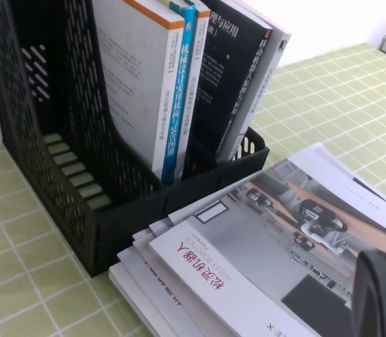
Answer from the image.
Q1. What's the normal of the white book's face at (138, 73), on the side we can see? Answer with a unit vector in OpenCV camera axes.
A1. [-0.74, 0.39, -0.54]

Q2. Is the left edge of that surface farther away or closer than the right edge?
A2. Farther away.

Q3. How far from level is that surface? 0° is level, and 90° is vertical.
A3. 88°.

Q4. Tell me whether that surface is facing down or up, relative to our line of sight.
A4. Down.

